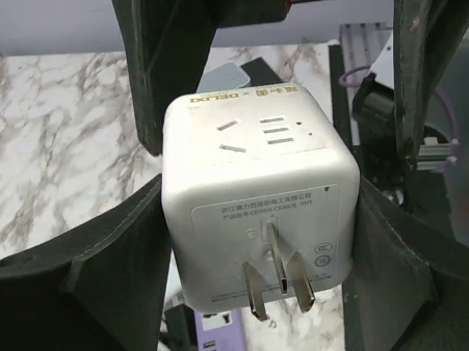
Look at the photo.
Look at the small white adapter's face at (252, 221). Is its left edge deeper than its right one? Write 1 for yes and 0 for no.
0

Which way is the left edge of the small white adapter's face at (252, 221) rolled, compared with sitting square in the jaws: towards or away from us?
Towards

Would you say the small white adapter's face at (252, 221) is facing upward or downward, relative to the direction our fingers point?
Up

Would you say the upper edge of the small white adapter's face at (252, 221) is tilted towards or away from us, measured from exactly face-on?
Towards

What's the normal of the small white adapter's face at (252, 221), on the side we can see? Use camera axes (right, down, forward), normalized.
x=0.07, y=0.54, z=-0.84

